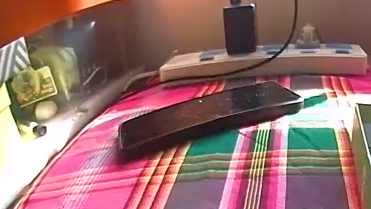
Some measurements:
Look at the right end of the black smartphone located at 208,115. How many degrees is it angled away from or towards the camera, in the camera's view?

Away by 10°.

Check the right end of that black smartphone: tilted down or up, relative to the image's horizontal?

Up.

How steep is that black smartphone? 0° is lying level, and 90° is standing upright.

0°.

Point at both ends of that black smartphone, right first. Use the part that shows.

301,95 and 117,144

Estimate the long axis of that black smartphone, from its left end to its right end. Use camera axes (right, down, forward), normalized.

(0.97, -0.24, 0.11)

